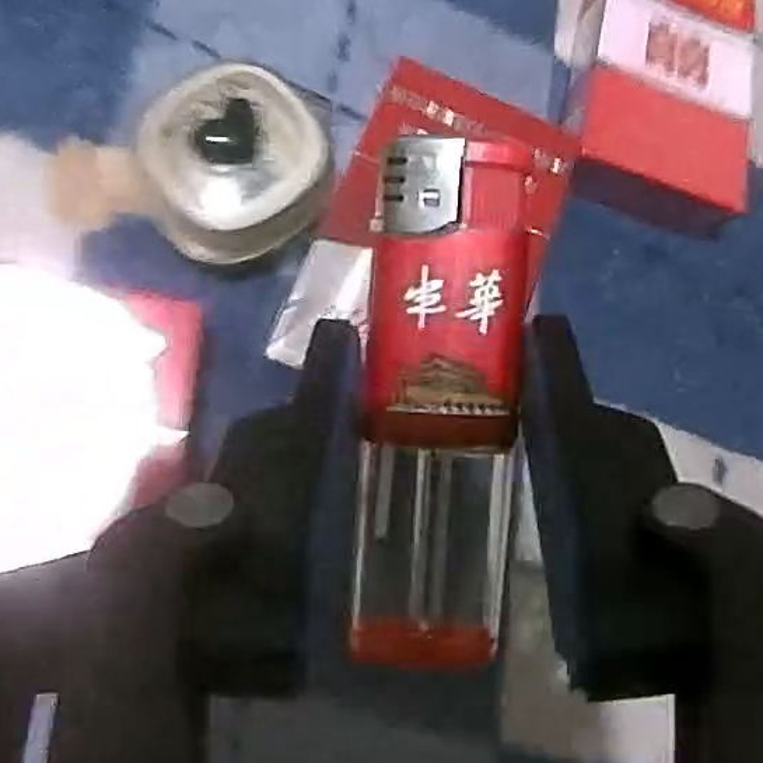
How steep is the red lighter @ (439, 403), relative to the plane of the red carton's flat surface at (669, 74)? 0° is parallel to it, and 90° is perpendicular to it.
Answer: 5 deg
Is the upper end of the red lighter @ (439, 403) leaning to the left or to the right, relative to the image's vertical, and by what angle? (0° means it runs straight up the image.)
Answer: right by 5 deg
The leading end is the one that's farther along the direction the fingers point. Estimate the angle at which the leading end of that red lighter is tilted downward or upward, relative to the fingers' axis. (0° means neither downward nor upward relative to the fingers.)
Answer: up by 53 deg
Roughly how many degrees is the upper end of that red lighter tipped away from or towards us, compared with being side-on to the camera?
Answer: away by 4 deg
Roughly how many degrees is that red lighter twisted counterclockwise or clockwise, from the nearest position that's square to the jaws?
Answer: CW by 6 deg
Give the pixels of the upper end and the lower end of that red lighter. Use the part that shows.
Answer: (462, 136) and (415, 667)
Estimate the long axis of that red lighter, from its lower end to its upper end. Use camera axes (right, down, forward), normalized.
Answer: x=0.10, y=-0.99, z=0.08
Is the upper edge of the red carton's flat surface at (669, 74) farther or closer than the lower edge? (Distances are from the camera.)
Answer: farther
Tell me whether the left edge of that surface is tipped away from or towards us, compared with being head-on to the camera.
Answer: towards
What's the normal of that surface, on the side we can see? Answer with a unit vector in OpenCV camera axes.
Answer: x=0.22, y=-0.14, z=-0.97
